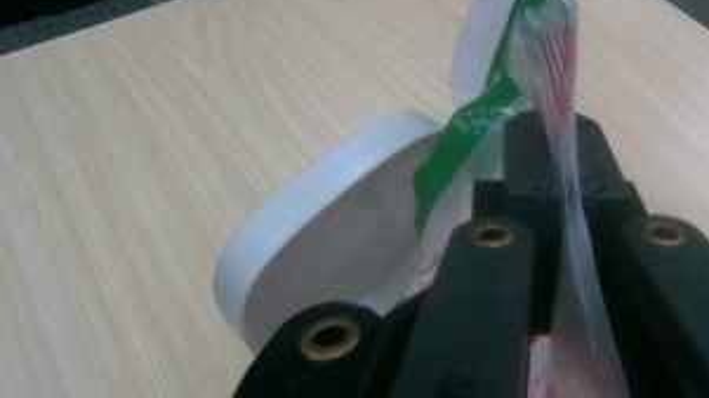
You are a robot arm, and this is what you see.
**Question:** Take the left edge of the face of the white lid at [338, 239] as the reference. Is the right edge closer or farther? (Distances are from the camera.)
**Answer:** Farther.

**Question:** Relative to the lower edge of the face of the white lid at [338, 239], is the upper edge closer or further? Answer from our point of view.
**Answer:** Closer.

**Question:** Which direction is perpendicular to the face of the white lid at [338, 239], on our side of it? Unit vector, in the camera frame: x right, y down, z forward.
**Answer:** (0.68, 0.61, -0.42)

